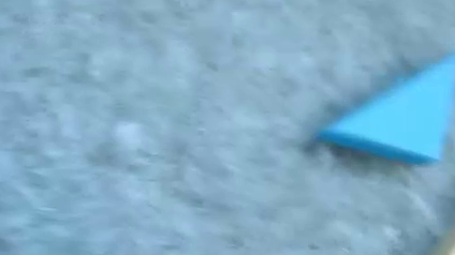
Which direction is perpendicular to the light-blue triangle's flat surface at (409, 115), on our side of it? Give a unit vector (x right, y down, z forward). x=0.30, y=-0.26, z=-0.92
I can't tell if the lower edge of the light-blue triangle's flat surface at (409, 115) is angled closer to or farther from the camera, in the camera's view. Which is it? closer to the camera
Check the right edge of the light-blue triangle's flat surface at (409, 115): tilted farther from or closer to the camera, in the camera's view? farther from the camera
